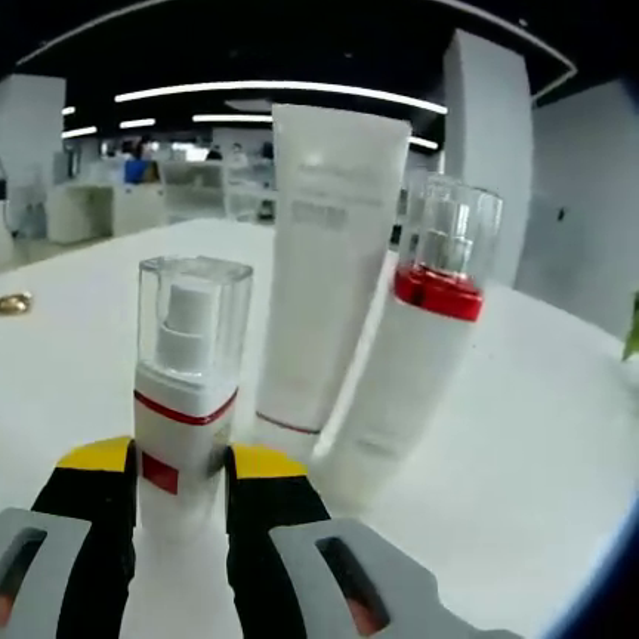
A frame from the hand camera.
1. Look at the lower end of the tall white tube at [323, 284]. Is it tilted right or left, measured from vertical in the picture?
Left
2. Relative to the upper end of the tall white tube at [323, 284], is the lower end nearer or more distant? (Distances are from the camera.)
More distant
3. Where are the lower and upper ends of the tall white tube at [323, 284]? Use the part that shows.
[275, 454] and [342, 109]
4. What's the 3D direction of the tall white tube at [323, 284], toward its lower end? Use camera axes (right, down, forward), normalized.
(-0.22, 0.91, 0.36)
